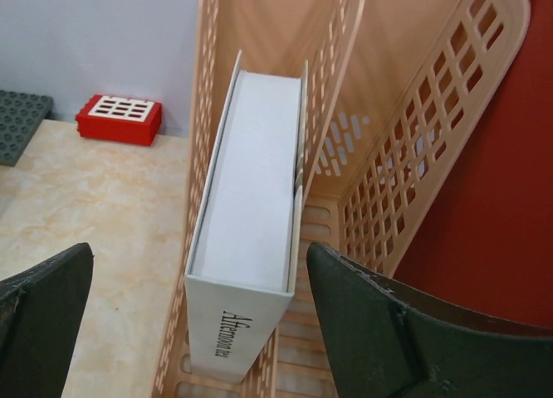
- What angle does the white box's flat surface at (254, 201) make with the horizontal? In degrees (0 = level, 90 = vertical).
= 3 degrees.
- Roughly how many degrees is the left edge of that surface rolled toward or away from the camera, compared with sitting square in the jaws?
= 3 degrees toward the camera.
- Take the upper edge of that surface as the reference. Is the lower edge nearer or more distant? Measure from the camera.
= Nearer.
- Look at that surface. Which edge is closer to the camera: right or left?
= The left edge.
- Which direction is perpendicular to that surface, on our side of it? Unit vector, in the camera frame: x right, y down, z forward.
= x=0.22, y=-0.54, z=-0.81
